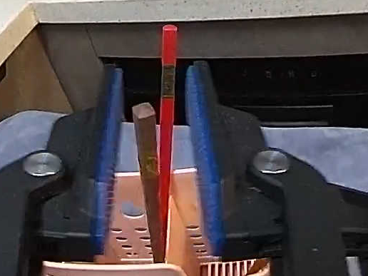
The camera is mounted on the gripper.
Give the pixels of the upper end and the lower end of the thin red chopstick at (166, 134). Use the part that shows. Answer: (169, 24) and (162, 243)
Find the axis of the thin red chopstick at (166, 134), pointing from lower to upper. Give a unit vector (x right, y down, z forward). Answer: [0.04, -0.89, -0.46]
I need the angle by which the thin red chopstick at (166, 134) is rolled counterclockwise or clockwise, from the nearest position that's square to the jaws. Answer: 1° clockwise
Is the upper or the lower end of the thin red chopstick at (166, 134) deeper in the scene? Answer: the lower end
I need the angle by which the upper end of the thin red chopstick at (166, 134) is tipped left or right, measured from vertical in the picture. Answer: 2° right
